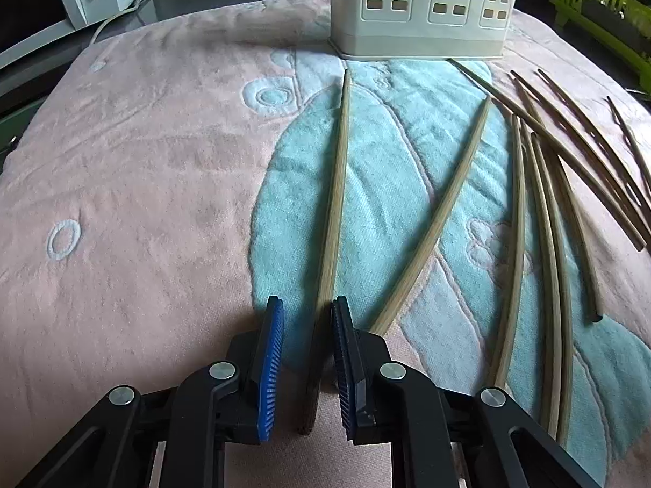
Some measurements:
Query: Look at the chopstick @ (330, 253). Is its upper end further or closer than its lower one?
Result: Further.
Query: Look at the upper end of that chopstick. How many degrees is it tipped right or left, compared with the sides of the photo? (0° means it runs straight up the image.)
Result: 7 degrees right.
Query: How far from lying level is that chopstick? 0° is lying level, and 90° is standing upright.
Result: 0 degrees.
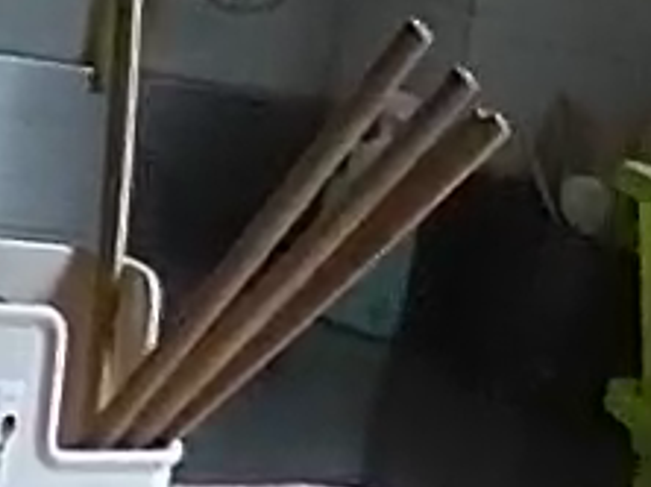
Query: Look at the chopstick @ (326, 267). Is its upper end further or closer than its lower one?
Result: Closer.
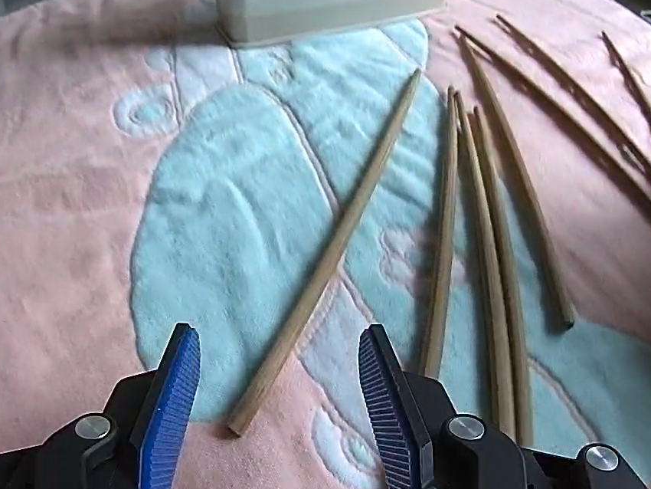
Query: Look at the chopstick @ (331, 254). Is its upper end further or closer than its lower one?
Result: Further.
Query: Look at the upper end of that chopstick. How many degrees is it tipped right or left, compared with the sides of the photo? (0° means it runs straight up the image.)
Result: 27 degrees right.
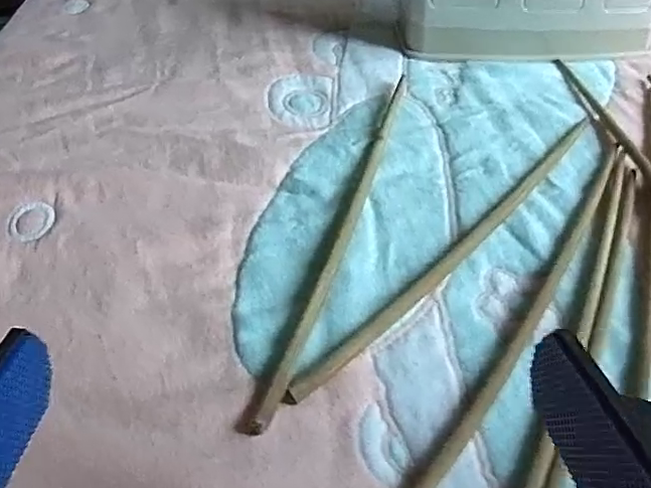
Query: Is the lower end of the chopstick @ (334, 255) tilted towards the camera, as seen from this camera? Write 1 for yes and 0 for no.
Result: 1
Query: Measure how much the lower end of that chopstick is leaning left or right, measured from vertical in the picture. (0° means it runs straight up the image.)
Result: 23 degrees left.
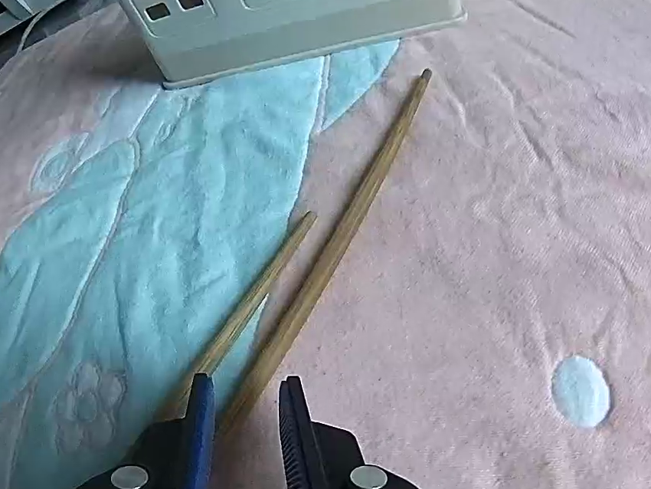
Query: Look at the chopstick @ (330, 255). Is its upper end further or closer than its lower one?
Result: Further.
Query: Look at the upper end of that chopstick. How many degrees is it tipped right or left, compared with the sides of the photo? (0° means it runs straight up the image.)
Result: 30 degrees right.
